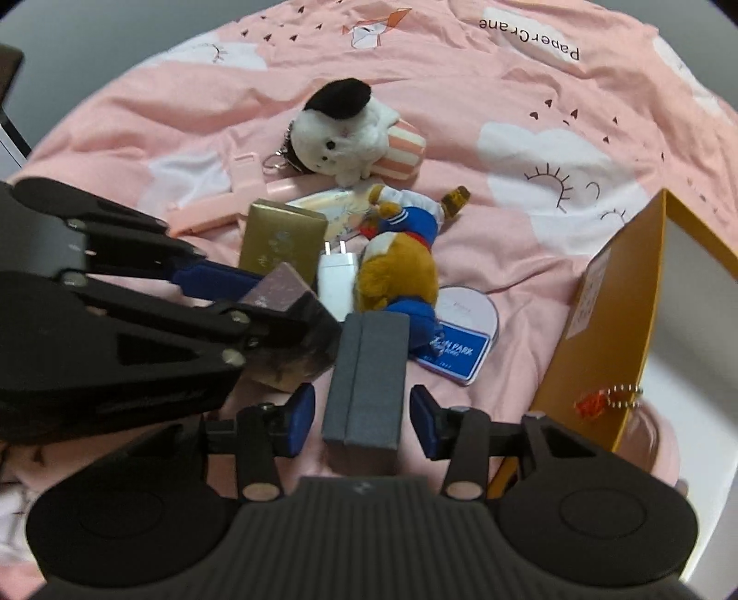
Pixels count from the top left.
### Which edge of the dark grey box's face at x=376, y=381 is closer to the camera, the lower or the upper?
lower

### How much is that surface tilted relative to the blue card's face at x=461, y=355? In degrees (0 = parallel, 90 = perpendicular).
15 degrees

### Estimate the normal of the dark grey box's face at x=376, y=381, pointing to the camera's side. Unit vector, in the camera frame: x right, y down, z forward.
(0.09, -0.55, -0.83)

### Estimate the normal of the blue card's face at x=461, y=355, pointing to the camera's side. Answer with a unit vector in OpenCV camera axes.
(-0.16, -0.60, -0.78)

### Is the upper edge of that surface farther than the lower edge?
yes

